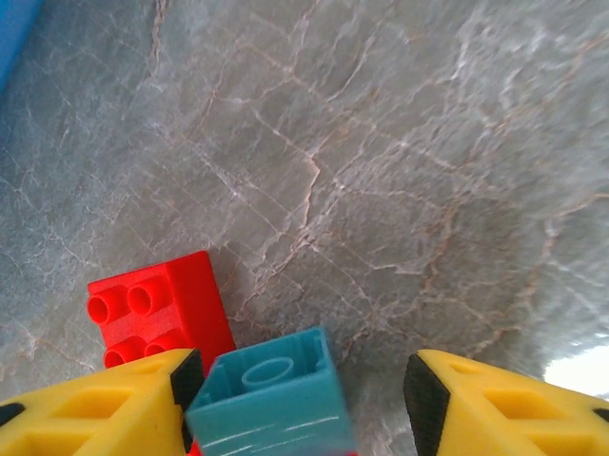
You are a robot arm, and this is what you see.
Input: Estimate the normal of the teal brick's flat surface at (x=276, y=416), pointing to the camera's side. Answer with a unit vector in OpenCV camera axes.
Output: x=0.04, y=0.13, z=-0.99
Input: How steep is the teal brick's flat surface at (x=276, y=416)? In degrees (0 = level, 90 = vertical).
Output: 22°
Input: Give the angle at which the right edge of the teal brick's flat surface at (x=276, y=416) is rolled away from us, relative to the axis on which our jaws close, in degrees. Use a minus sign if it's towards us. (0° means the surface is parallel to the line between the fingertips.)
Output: 3
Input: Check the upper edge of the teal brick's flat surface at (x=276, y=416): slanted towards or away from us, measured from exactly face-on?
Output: towards us
